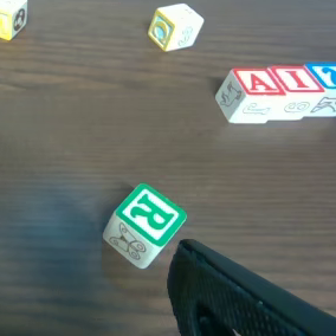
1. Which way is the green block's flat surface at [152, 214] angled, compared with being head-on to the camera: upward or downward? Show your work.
Normal (right, down, forward): x=0.31, y=-0.57, z=-0.76
Result: upward
